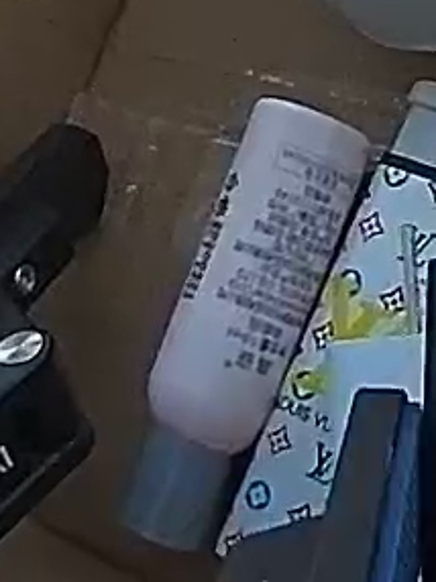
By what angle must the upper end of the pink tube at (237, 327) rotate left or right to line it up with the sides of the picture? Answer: Turn it left by 20°.
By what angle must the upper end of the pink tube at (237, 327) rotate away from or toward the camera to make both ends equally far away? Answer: Turn it away from the camera by 5°.
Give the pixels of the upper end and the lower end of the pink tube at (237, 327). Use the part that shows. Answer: (320, 112) and (159, 543)
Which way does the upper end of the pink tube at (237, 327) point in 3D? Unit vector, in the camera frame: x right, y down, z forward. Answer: x=0.36, y=-0.93, z=-0.07
